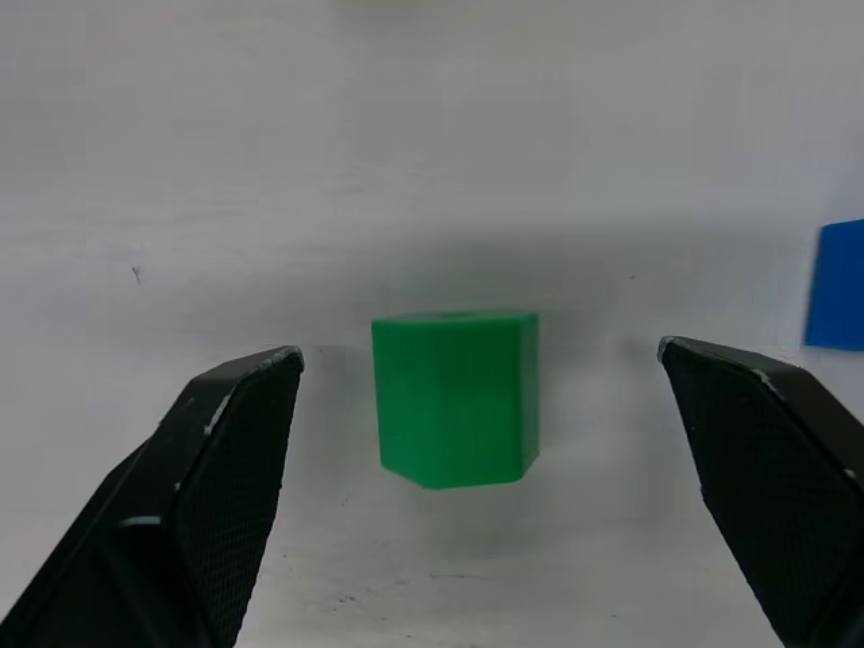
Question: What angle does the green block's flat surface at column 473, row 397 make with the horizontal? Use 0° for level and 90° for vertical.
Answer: 0°

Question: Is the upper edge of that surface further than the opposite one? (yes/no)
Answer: no

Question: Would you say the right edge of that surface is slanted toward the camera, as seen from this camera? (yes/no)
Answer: no

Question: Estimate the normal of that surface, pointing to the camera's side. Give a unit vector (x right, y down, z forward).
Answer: (0.09, 0.07, -0.99)

